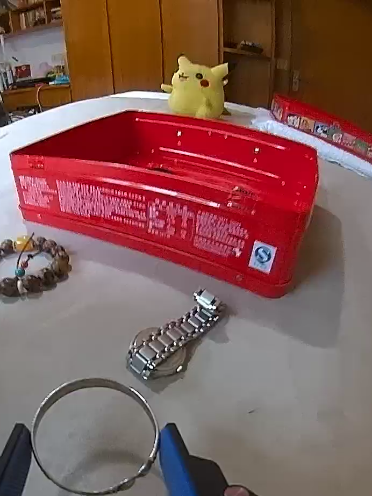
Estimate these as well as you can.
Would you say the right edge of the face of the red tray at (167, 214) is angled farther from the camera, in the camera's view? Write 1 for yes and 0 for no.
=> 0
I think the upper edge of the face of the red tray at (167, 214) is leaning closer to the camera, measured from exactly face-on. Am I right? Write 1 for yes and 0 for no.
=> 1
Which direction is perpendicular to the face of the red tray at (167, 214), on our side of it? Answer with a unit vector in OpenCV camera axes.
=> x=-0.38, y=0.44, z=-0.81
